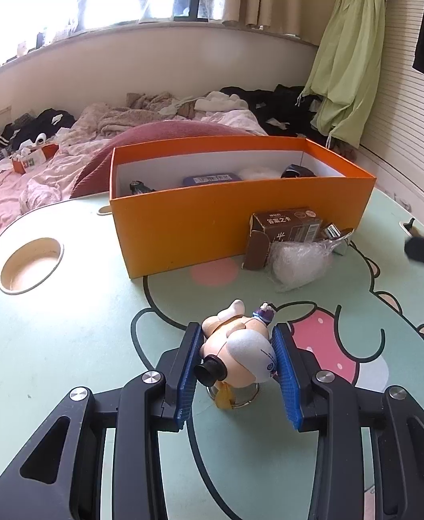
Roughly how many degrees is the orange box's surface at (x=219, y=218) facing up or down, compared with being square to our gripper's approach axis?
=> 32° down
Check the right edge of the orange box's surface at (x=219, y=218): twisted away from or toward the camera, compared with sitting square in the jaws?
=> Away
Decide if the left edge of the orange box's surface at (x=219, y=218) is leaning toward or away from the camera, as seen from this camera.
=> Toward
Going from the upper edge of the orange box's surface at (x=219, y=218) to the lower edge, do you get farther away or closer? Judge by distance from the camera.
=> Farther away
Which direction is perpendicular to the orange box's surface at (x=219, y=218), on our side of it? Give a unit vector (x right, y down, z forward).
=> x=0.33, y=0.66, z=-0.68
